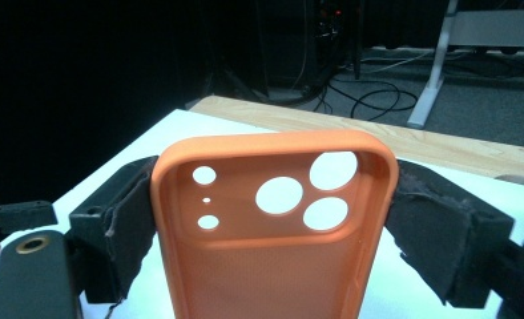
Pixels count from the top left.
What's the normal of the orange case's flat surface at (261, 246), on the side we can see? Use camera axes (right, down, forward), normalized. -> [0.10, 0.36, -0.93]
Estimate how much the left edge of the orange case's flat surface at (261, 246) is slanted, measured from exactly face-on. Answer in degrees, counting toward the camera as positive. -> 6
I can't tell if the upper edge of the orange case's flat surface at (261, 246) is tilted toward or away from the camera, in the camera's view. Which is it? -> Toward the camera
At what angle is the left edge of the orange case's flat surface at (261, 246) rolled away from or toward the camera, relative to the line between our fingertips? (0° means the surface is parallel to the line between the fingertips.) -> Toward the camera by 1 degree
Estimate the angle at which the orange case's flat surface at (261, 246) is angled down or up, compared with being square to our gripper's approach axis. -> Down by 3 degrees
